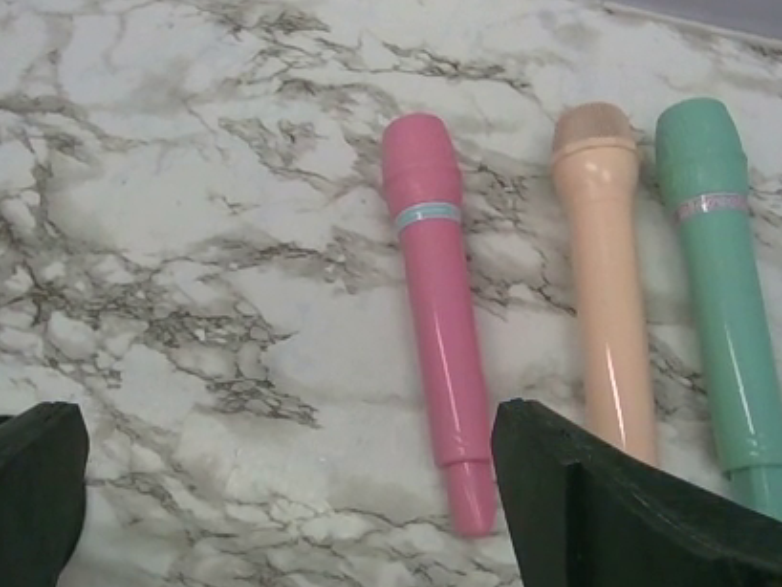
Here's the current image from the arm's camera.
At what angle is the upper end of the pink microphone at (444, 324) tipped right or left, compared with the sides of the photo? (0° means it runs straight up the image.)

Left by 9°

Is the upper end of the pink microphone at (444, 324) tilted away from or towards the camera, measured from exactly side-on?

Away from the camera

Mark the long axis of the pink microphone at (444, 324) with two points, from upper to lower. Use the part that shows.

(411, 114) and (477, 536)

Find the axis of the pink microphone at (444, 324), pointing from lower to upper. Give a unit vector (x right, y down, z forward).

[-0.13, -0.94, 0.33]

